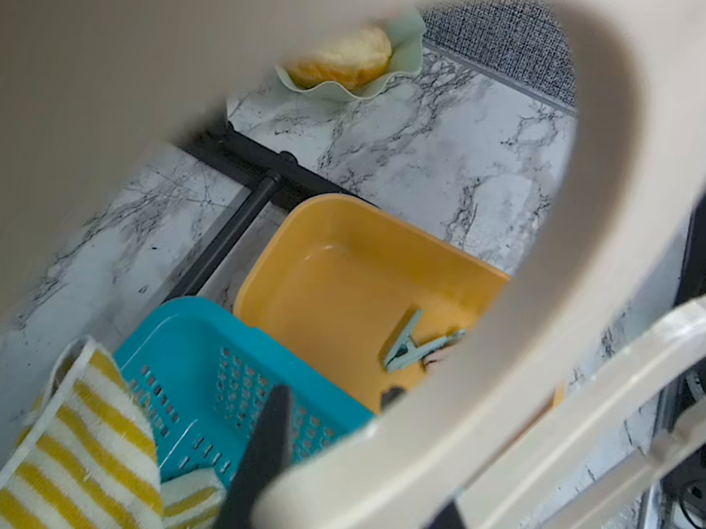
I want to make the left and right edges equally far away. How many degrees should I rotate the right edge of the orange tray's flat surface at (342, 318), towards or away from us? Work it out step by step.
Normal (right, down, forward): x=0.14, y=-0.46, z=-0.88
Result: turn it 8 deg towards us
